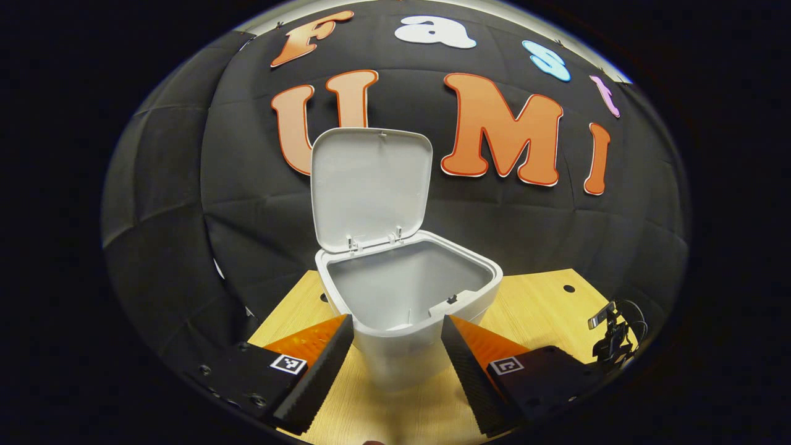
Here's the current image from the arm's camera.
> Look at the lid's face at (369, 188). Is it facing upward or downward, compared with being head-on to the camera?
Down
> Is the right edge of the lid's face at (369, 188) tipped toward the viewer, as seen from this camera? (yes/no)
No
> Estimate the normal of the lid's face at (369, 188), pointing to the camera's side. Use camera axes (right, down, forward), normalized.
(0.54, 0.37, -0.76)
